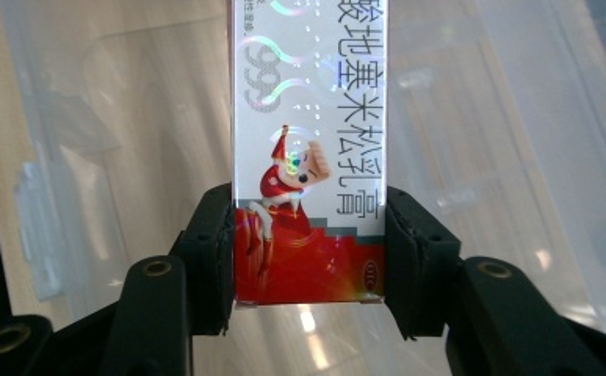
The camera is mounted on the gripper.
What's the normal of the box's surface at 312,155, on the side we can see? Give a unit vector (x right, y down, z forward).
(0.10, 0.02, -0.99)

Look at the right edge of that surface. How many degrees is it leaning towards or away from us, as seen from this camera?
7° away from us

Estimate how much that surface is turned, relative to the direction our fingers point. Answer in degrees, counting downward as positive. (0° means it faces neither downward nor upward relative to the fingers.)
-17

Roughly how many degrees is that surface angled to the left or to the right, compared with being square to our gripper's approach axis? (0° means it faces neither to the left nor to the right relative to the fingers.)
1° to the right

